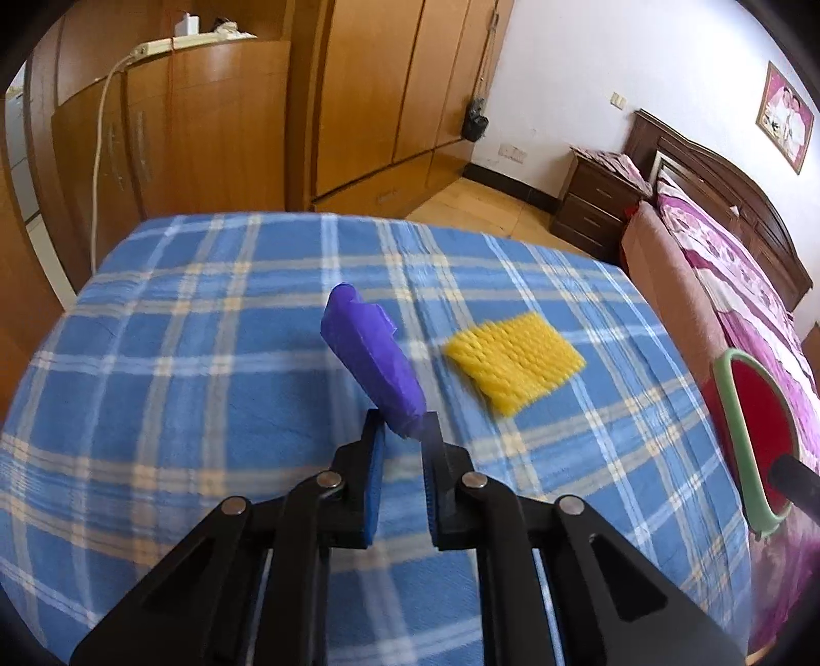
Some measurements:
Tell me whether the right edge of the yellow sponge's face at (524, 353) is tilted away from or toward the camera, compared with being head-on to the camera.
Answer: away
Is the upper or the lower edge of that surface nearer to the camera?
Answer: lower
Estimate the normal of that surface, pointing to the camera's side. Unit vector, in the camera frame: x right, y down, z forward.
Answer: [0.18, -0.65, -0.74]
